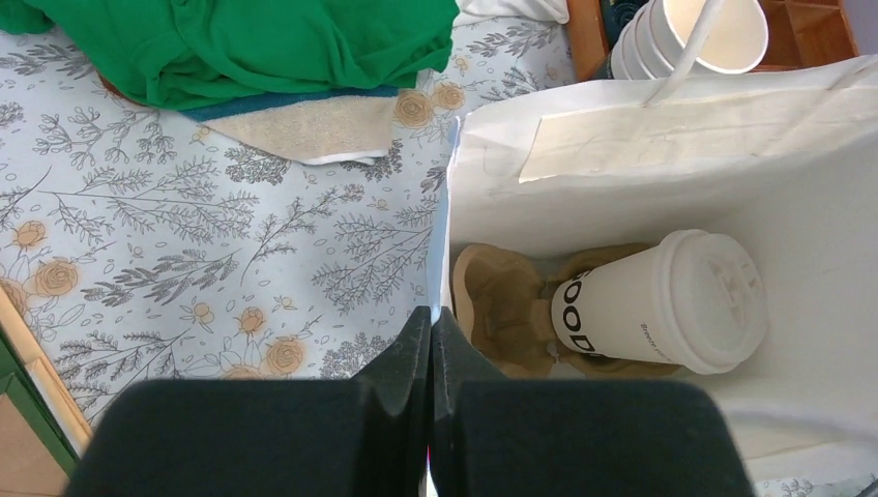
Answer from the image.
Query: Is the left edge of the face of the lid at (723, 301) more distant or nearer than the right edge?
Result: Nearer.
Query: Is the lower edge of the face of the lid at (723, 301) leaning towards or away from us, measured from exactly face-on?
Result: Towards us.
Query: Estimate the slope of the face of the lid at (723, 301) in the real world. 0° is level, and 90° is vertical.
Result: 1 deg.
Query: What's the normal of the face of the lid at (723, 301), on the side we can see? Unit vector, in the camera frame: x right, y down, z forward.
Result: [0.23, -0.22, -0.95]
